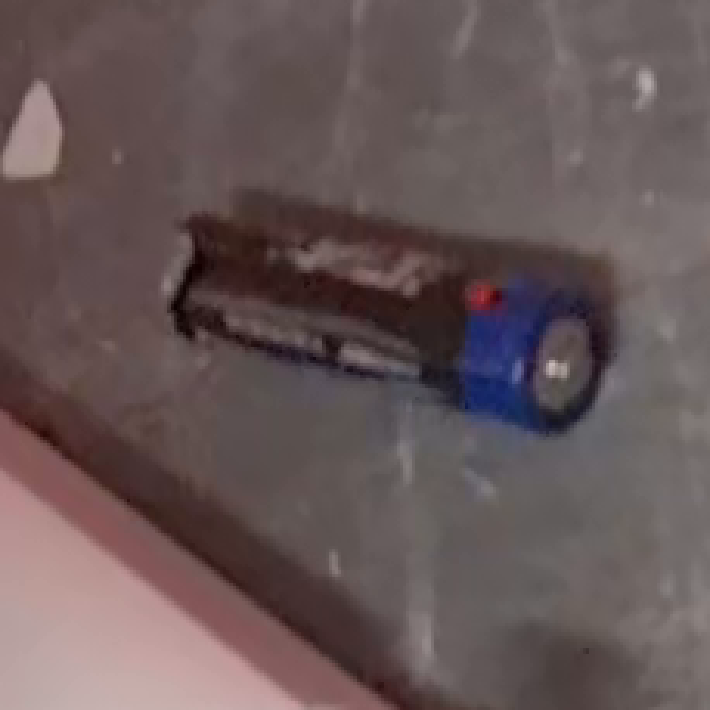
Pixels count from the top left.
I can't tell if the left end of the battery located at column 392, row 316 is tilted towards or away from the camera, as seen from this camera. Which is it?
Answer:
Away.
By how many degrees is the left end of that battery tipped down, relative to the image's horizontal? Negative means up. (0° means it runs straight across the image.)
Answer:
-15
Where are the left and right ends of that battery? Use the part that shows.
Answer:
column 177, row 259 and column 604, row 372
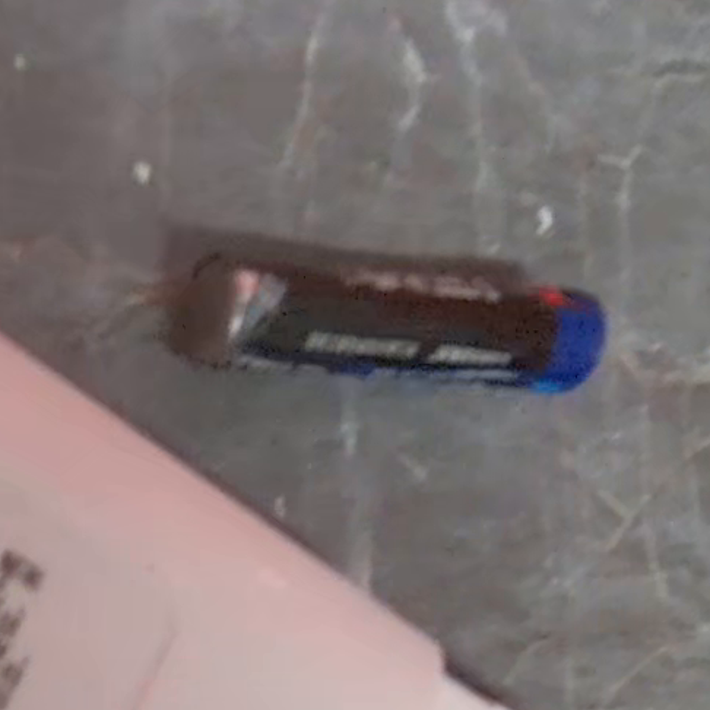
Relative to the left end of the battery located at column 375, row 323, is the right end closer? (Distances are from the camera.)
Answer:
No.
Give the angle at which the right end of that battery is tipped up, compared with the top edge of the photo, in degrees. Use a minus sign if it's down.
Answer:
-6
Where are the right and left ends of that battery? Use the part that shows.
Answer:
column 603, row 348 and column 174, row 301
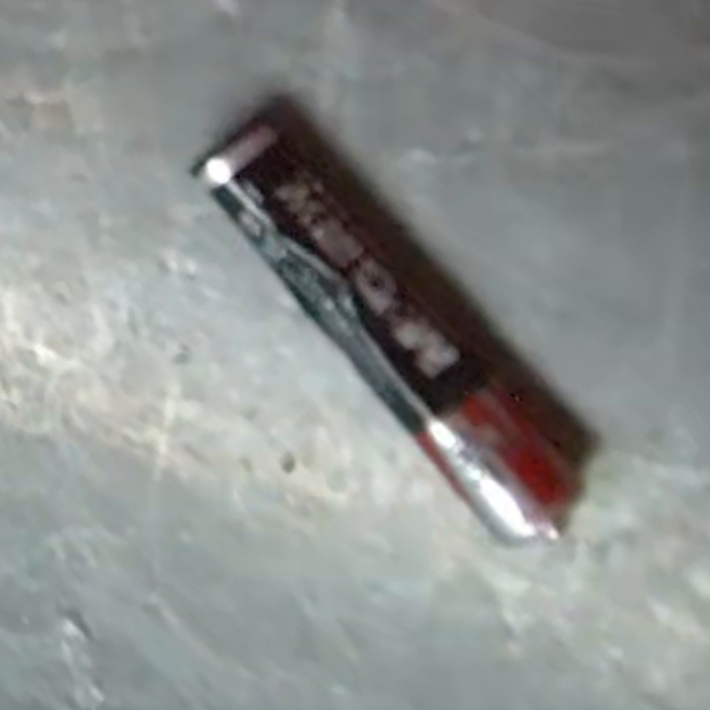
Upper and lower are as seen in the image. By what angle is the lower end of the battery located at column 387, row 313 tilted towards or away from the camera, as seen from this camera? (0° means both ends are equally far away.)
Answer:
Away by 6 degrees.
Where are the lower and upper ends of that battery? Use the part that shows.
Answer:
column 570, row 526 and column 233, row 134
